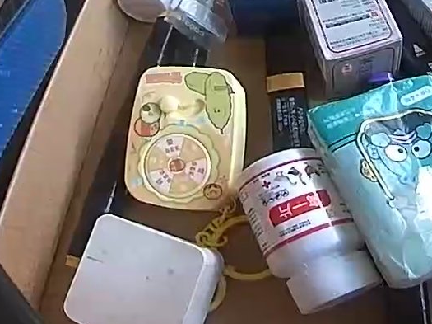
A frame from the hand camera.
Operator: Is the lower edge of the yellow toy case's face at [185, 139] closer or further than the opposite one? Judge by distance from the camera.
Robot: closer
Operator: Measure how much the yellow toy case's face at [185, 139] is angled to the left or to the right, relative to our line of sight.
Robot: left by 18 degrees
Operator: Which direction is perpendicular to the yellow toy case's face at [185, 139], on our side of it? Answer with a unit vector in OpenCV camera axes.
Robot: (-0.26, -0.13, -0.96)
